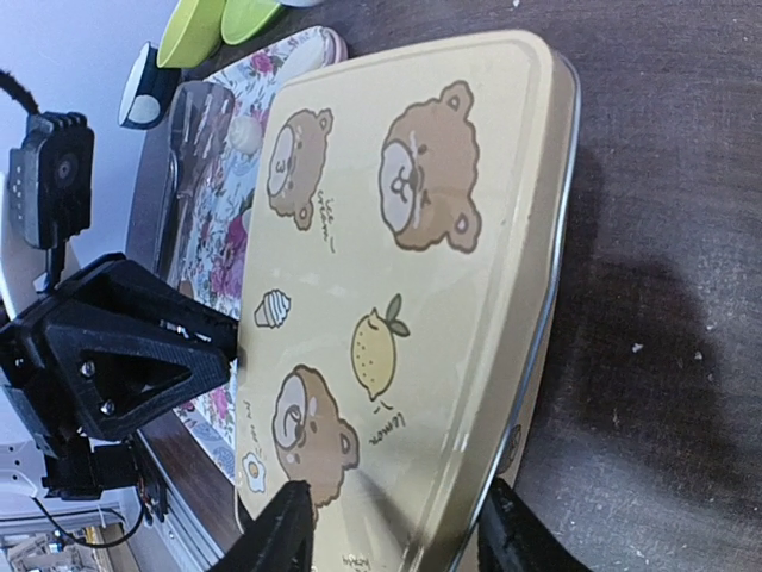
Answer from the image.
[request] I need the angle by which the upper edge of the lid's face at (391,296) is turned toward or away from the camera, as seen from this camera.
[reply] 2° away from the camera
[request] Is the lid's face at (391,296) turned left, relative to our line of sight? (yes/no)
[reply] Yes
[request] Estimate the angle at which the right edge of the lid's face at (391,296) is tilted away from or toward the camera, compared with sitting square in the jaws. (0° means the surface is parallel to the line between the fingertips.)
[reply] 45° toward the camera
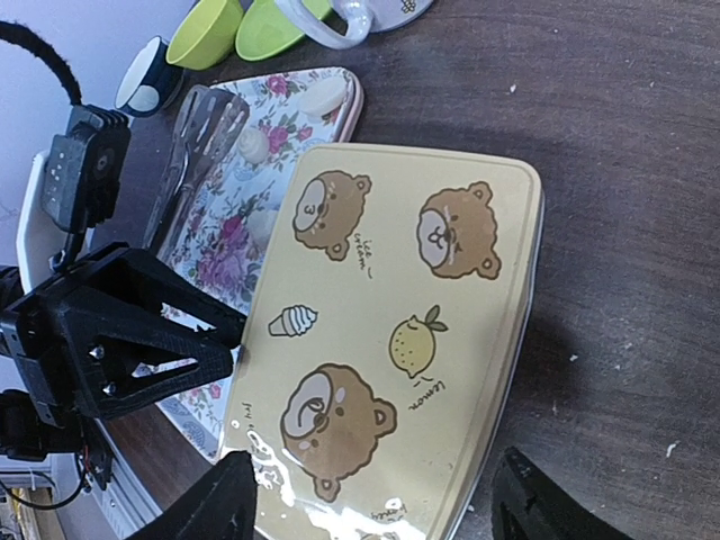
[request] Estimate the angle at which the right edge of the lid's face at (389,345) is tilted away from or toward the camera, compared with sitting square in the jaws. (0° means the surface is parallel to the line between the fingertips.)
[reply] 27° toward the camera
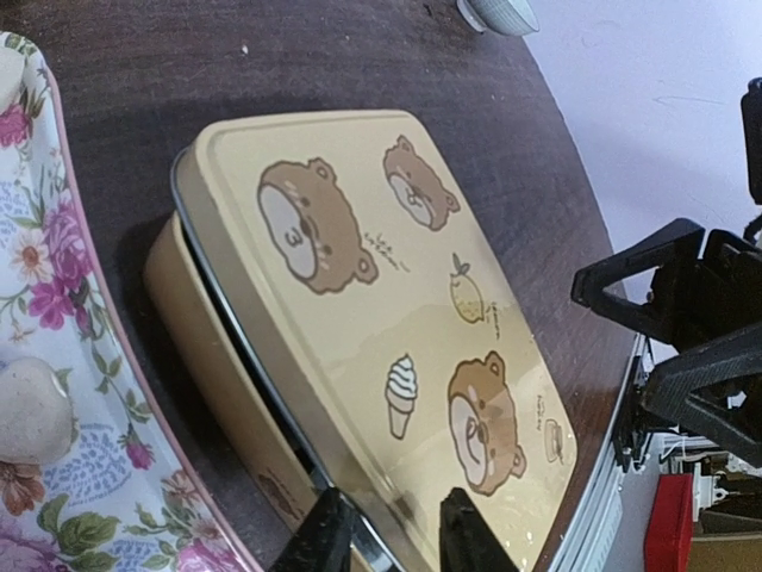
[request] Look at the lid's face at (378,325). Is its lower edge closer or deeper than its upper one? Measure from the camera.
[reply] Closer
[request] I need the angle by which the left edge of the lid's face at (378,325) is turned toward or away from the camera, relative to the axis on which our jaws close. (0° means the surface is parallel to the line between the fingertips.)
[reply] 45° toward the camera
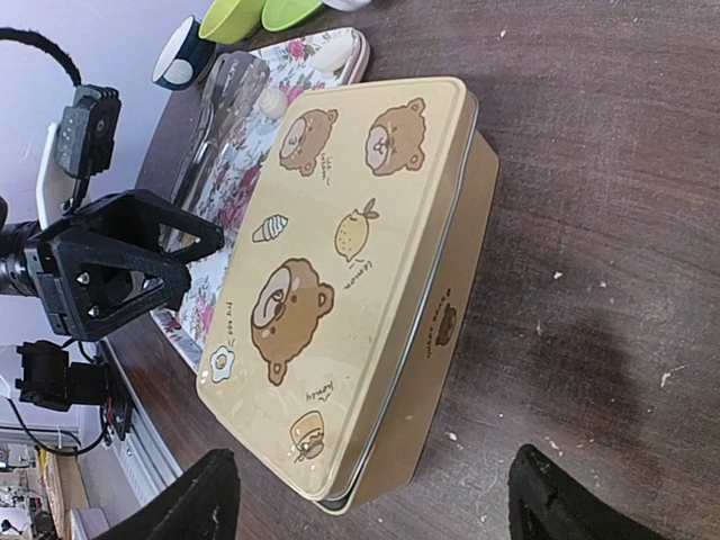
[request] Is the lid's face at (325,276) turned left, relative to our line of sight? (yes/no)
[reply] Yes
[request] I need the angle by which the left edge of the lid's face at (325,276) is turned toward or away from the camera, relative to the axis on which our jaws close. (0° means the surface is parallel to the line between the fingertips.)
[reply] 34° away from the camera
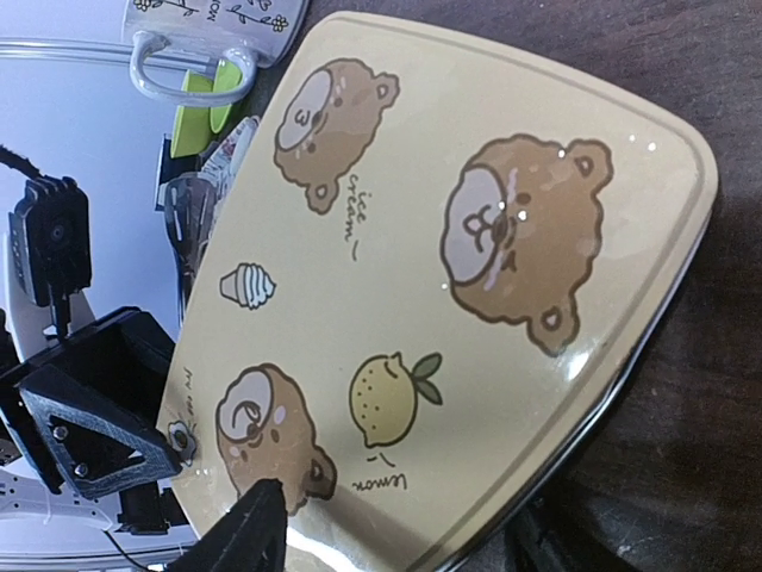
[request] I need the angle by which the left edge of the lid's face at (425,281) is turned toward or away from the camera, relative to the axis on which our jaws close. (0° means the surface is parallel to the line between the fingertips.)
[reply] 33° away from the camera
